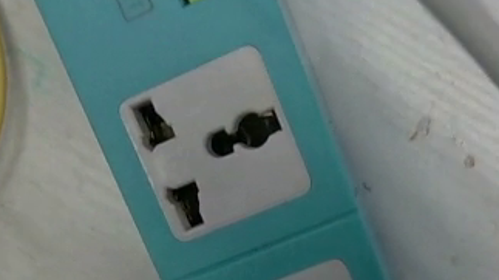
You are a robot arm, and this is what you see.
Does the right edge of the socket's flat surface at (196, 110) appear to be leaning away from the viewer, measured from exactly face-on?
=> no
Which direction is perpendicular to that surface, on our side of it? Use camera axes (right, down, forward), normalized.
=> x=-0.18, y=0.02, z=-0.98
